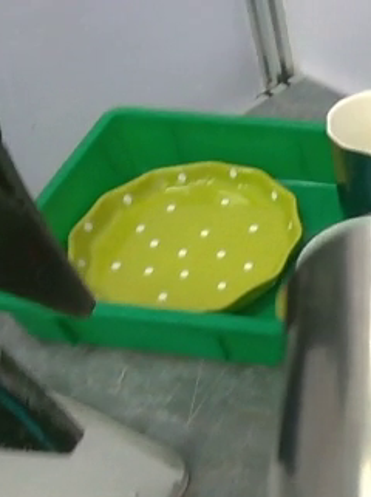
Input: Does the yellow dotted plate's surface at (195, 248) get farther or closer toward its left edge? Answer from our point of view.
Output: Farther.
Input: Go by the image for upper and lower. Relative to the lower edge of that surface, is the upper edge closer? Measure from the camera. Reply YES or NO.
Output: NO
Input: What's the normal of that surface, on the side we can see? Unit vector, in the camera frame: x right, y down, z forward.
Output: (-0.28, -0.71, -0.65)
